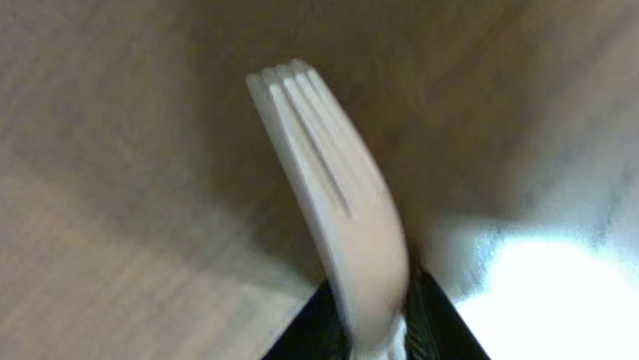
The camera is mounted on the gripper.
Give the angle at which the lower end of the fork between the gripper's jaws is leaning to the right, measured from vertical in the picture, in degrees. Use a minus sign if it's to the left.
21
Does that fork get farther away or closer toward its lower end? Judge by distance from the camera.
Farther away
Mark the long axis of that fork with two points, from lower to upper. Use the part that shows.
(395, 342) and (288, 60)
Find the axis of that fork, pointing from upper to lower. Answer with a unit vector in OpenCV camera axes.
[0.35, 0.92, 0.19]
